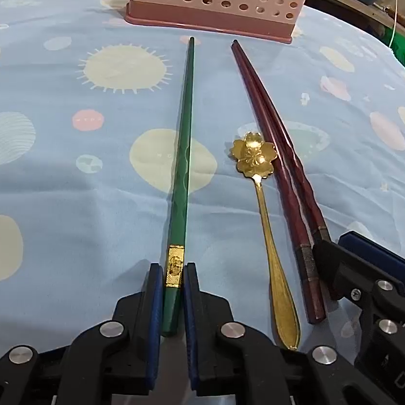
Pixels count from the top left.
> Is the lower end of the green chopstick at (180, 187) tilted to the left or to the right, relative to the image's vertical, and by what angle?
to the left by 4 deg
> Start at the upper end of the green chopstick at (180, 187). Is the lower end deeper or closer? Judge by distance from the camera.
closer
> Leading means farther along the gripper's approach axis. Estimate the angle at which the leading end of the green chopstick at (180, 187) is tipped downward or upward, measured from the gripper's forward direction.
upward by 41 deg
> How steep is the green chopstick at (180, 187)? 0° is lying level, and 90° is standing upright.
0 deg
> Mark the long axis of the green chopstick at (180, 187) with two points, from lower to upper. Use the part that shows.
(168, 337) and (191, 37)
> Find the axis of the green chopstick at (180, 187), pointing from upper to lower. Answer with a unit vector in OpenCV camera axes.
[-0.02, 0.84, -0.54]
